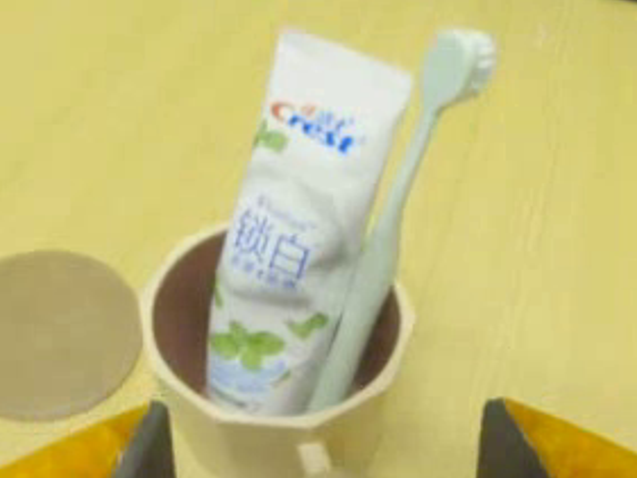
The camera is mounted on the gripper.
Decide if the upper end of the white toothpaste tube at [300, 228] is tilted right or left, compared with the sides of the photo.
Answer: right
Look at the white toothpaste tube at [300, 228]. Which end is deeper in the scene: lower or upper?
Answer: lower
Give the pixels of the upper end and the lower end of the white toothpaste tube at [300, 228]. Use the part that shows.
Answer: [348, 42] and [251, 413]
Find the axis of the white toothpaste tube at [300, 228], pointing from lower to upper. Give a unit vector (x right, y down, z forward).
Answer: x=0.21, y=-0.90, z=-0.38
